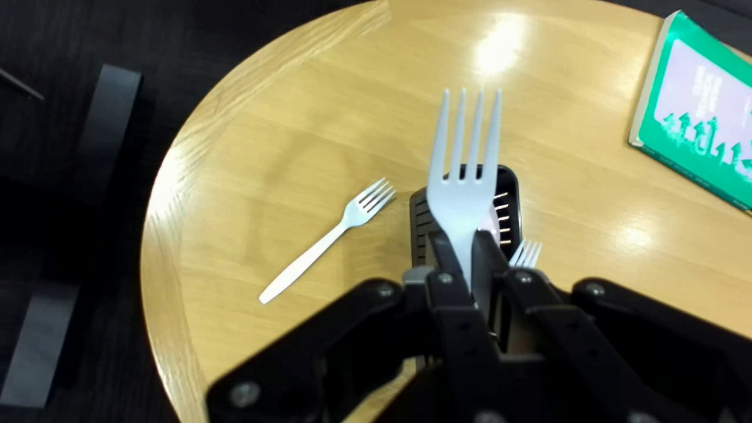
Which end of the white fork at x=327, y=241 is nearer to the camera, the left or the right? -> The left end.
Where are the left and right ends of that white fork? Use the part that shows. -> x=260, y=301 and x=390, y=184
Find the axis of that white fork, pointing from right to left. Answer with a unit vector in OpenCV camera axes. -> x=-0.71, y=0.65, z=-0.29
